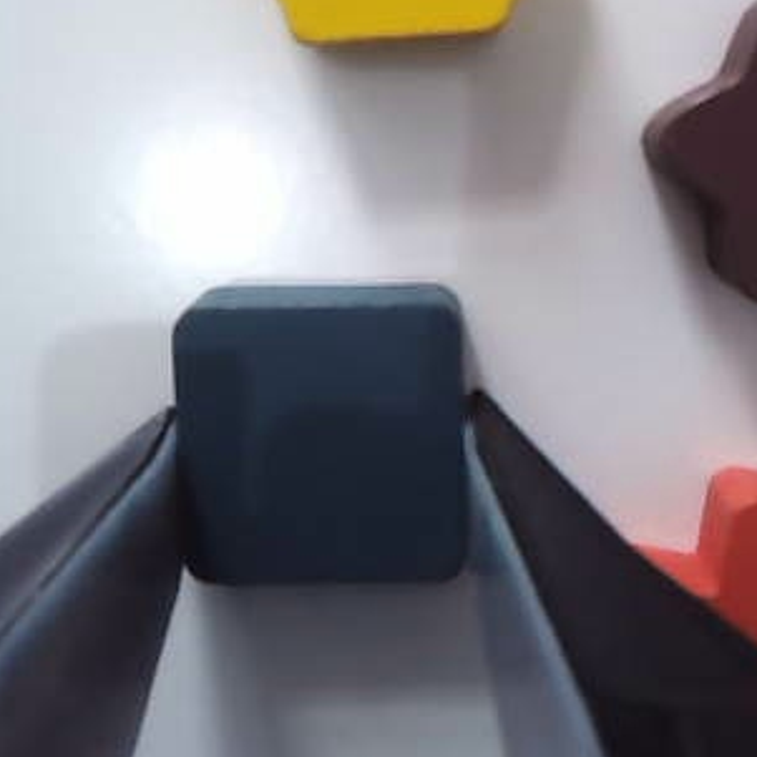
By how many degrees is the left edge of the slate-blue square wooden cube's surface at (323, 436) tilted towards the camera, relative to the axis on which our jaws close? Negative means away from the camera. -5
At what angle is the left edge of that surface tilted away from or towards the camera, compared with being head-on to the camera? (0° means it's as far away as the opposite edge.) away by 7°
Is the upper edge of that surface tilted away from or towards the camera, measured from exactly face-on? towards
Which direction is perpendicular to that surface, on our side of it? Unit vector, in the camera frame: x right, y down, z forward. x=-0.06, y=0.26, z=-0.96
